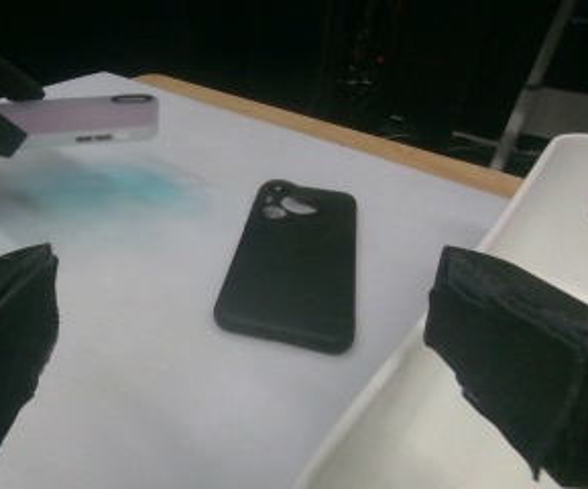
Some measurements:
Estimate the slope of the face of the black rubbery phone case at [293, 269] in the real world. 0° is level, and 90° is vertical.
0°
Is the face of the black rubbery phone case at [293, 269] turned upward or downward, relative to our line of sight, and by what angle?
50° up
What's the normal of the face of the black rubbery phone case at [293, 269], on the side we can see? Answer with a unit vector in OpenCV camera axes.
(0.12, -0.80, -0.59)
